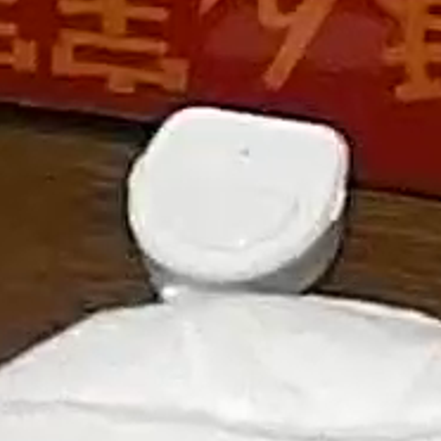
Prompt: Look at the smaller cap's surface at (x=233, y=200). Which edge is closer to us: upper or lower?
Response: lower

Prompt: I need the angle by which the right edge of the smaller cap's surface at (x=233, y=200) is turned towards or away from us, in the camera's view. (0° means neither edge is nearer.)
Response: towards by 9 degrees

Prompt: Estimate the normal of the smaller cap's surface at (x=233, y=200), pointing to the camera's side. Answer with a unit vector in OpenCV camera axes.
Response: (-0.12, -0.63, -0.77)

